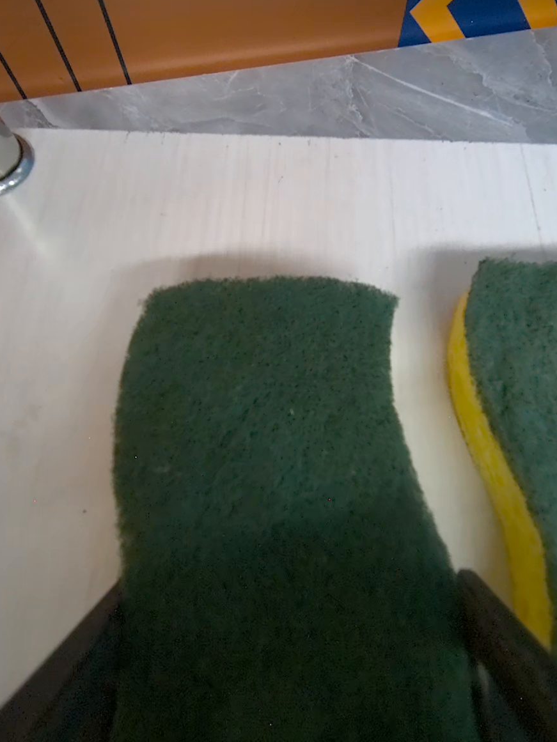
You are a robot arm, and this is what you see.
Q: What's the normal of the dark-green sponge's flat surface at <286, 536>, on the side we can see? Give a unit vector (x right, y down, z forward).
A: x=0.00, y=-0.41, z=-0.91
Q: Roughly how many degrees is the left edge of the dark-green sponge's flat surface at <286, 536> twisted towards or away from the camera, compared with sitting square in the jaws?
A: 2° towards
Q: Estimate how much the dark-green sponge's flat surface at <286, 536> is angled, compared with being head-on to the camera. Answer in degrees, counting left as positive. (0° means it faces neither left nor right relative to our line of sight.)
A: -1
